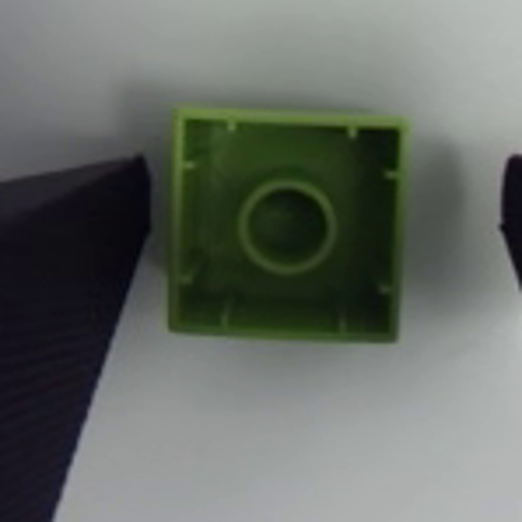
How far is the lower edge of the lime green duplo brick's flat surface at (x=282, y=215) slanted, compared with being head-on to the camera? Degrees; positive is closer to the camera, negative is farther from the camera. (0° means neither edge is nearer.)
-14
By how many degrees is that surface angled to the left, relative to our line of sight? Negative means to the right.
4
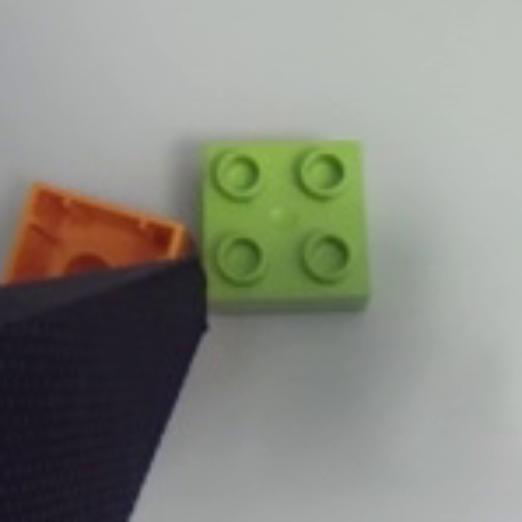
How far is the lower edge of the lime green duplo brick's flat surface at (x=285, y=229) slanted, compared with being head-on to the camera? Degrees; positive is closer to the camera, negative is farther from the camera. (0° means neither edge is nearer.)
13
